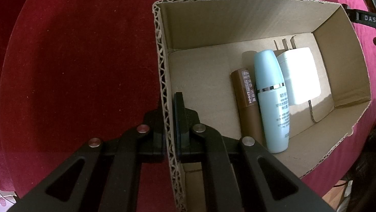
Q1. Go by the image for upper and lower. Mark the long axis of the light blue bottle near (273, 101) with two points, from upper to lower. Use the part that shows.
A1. (262, 51) and (277, 152)

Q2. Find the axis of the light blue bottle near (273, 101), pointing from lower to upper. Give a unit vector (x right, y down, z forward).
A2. x=-0.14, y=-0.99, z=0.00

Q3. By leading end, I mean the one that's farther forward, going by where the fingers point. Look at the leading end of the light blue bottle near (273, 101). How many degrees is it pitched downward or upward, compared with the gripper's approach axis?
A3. 56° up

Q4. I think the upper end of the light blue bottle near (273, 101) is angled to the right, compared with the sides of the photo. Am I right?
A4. nope

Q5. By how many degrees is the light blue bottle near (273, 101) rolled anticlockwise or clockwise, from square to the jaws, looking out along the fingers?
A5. 8° anticlockwise

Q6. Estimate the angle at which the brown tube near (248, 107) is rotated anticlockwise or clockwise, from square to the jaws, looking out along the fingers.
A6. 13° anticlockwise

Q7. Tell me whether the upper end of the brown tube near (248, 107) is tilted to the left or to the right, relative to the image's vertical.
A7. left

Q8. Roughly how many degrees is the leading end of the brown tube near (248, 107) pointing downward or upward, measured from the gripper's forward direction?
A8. 54° up

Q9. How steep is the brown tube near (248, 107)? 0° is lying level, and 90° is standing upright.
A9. 2°

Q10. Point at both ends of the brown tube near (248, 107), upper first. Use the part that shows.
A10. (238, 69) and (255, 146)

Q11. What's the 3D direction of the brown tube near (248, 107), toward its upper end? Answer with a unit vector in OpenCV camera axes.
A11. x=-0.21, y=-0.98, z=0.02

